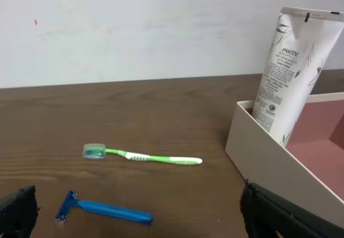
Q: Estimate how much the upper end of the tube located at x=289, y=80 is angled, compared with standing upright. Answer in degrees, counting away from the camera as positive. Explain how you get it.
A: Ends: upper x=318, y=6; lower x=267, y=141
Axis, lower to upper (right, down, forward): x=0.12, y=-0.90, z=-0.43
Up: x=0.07, y=-0.83, z=-0.55
Result: 9
